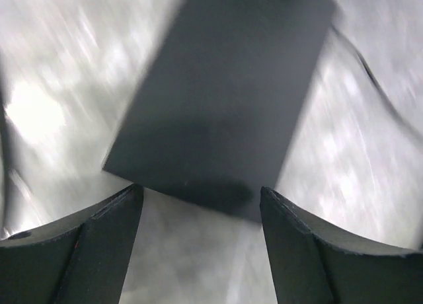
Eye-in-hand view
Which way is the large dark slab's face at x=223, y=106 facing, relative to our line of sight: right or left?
right
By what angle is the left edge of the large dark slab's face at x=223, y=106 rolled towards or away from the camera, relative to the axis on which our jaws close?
24° towards
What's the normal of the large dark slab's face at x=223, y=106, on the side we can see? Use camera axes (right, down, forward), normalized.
(0.40, 0.05, -0.91)
